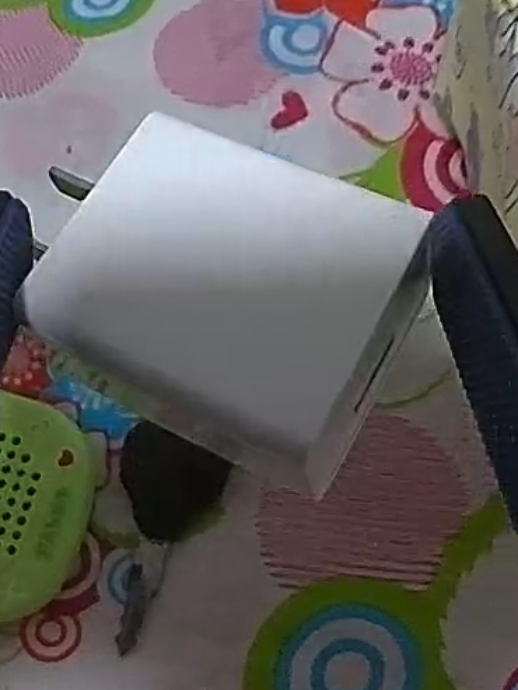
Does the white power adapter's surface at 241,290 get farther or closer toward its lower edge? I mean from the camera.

Closer

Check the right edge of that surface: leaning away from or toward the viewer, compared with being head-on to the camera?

Toward

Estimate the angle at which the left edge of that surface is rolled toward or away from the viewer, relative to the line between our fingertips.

8° away

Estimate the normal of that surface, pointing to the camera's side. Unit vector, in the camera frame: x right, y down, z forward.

(-0.11, -0.30, -0.95)

